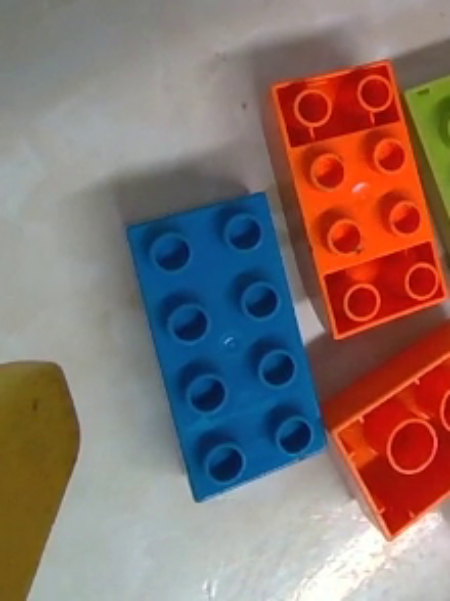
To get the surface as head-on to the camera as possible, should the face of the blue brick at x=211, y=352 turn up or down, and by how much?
turn it up by 9°
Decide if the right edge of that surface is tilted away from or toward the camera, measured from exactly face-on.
away from the camera
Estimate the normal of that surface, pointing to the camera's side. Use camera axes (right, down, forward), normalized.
[0.17, 0.11, -0.98]
